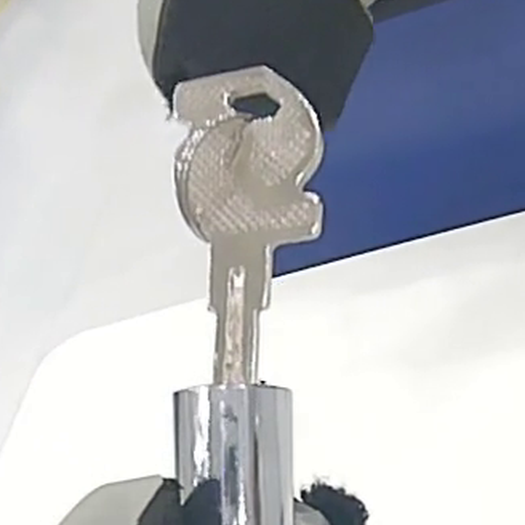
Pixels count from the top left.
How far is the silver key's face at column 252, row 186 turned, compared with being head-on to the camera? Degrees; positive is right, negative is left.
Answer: 10
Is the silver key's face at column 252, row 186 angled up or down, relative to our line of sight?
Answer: Up
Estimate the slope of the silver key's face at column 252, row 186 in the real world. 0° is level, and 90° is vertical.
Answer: 59°
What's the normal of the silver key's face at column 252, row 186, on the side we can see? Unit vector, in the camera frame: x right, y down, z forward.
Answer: (0.18, -0.15, -0.97)
